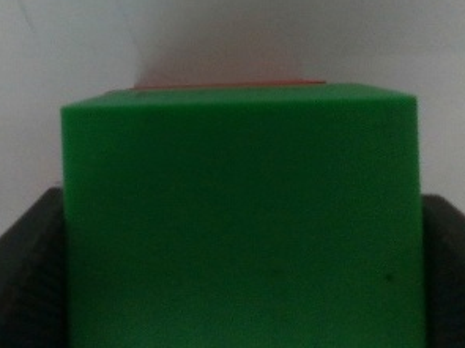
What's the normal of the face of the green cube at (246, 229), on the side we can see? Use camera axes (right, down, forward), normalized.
[-0.02, 0.05, -1.00]
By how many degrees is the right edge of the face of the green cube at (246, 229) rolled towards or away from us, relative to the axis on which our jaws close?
4° towards
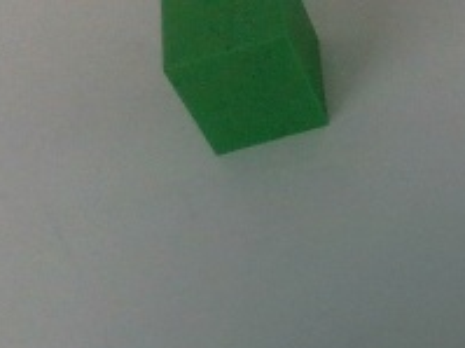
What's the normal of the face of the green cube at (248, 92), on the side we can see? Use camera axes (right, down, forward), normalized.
[0.02, 0.74, -0.67]
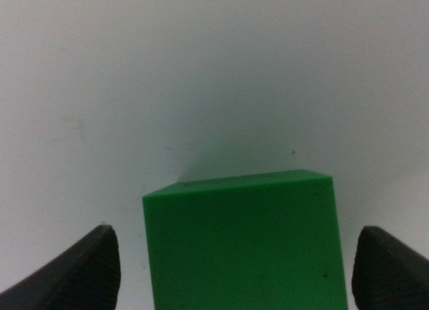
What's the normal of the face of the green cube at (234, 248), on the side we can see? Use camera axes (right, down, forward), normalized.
[-0.03, 0.02, -1.00]
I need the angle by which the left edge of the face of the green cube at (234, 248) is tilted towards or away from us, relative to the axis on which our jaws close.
2° away
